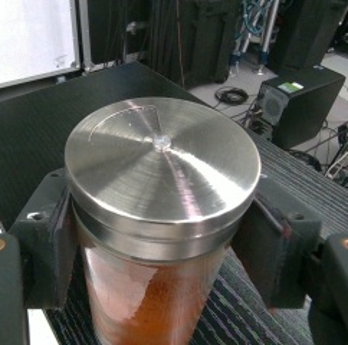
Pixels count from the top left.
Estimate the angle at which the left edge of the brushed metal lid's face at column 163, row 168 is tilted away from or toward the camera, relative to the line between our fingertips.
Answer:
0°.
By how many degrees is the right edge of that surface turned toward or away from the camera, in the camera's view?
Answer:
Away by 8°.
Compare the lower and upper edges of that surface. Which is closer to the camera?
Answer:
Lower.
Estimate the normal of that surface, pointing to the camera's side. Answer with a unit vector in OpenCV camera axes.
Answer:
(0.12, -0.70, -0.70)
